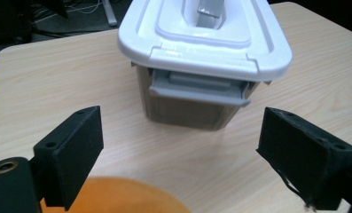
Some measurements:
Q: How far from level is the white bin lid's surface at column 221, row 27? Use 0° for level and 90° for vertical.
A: 2°
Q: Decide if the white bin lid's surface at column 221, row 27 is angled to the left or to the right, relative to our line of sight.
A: to the right
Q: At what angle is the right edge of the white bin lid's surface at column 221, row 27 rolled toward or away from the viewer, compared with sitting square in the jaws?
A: 4° away from the viewer
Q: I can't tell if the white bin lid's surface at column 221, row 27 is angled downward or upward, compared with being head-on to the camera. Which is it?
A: upward
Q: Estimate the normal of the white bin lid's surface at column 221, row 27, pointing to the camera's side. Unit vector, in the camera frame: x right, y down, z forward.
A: (0.12, -0.61, -0.78)
